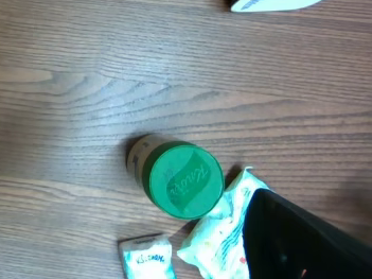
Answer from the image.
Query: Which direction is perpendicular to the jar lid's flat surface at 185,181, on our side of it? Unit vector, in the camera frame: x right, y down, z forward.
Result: [0.36, 0.12, -0.93]
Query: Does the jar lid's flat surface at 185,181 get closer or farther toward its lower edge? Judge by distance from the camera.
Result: farther
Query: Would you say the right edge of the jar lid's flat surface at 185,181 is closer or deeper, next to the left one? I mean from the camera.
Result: deeper
